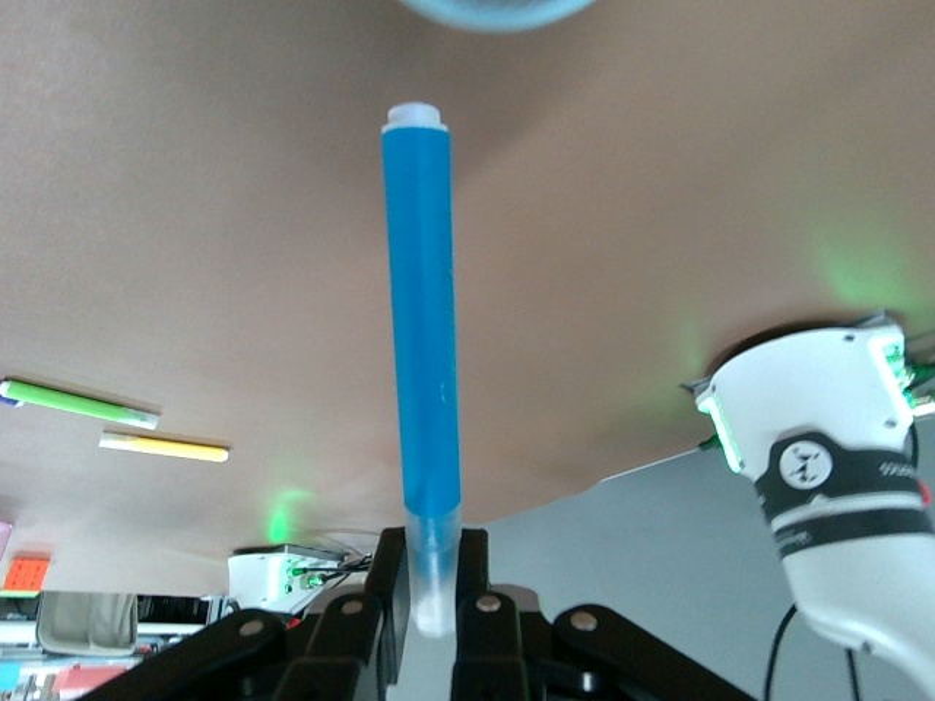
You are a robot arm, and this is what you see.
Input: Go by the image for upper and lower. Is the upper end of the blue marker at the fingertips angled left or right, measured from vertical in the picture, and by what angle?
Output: 3 degrees left
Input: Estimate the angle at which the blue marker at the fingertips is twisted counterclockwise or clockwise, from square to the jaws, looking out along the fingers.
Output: 1 degree counterclockwise
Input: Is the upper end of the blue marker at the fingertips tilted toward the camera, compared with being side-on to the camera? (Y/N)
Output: Y
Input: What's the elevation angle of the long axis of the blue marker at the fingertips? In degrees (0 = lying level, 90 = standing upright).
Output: 45 degrees
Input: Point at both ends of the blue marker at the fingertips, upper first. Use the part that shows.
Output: [414, 104] and [437, 636]
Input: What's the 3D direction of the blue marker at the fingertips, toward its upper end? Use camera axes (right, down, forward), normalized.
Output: x=-0.02, y=-0.97, z=-0.24
